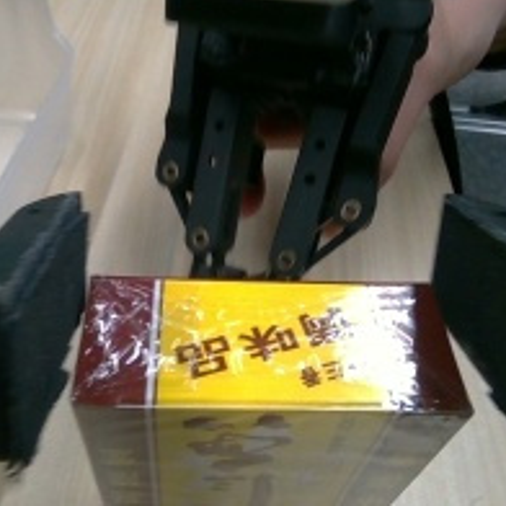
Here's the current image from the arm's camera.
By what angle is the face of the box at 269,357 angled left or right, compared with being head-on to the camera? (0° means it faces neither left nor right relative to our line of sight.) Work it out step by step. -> Normal (right, down, forward): x=0.09, y=-0.55, z=-0.83
Result: 7° right
